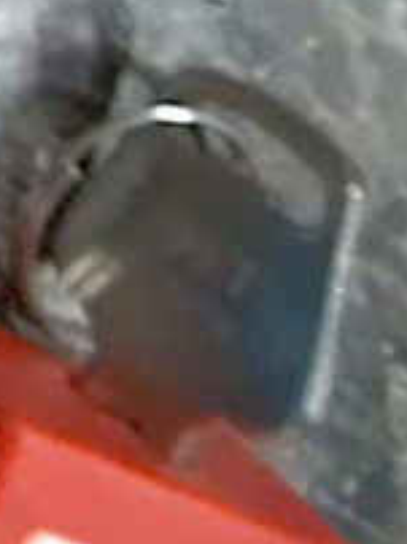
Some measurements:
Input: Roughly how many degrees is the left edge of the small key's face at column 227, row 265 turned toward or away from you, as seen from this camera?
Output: 5° away from me.
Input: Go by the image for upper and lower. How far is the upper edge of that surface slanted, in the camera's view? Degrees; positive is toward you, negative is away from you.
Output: -12
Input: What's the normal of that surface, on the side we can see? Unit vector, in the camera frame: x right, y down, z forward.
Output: [-0.09, -0.21, -0.97]
